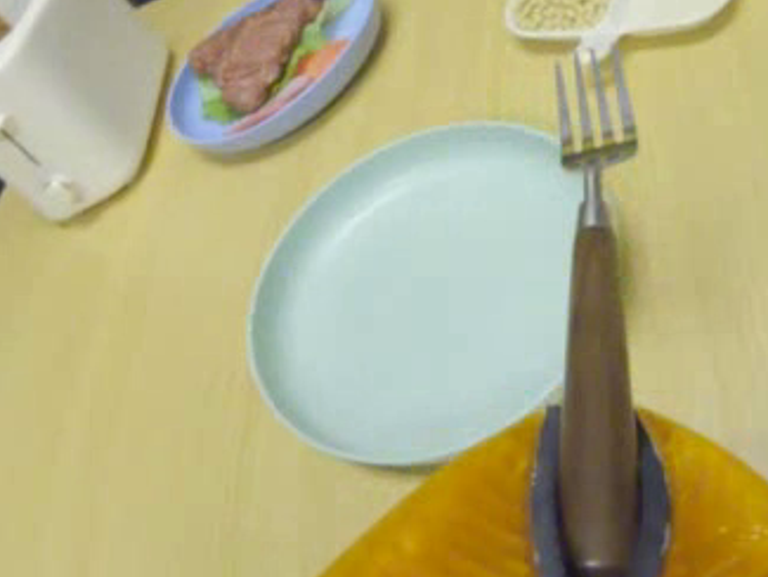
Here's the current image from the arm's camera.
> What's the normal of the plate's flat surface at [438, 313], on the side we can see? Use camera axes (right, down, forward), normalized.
[-0.51, -0.46, -0.72]
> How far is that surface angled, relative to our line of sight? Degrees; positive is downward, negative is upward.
-29
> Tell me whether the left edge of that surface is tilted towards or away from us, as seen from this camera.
Away.
